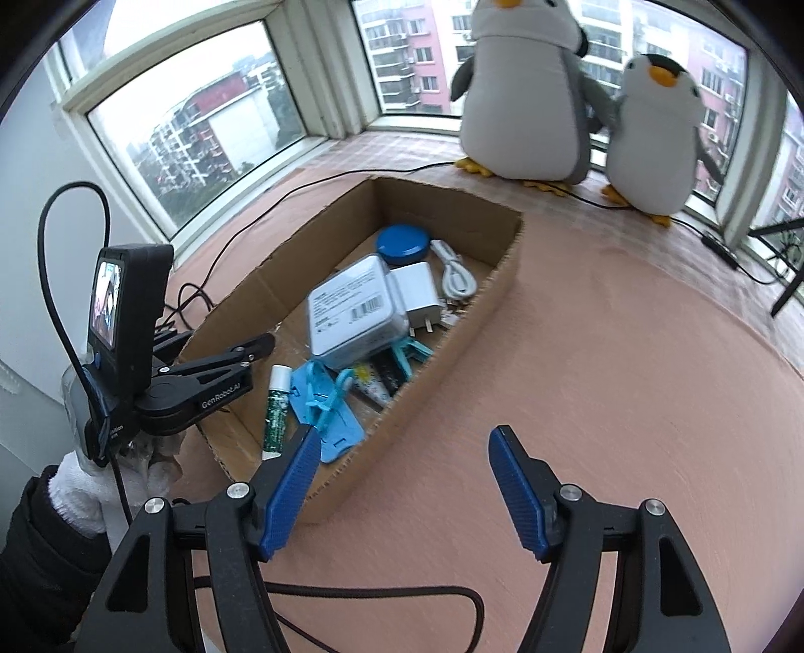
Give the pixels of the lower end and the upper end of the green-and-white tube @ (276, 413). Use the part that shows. (271, 461) and (284, 365)
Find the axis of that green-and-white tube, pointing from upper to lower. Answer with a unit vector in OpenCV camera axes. [-0.09, 0.93, -0.35]
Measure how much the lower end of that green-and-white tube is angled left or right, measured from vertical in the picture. 8 deg left.
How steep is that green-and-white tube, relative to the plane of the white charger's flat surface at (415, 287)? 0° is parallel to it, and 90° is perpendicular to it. 13 deg.
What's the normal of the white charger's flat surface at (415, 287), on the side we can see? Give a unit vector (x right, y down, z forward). [-0.19, -0.56, -0.80]
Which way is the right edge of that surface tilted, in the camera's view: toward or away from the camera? Toward.
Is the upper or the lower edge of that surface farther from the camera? Upper.
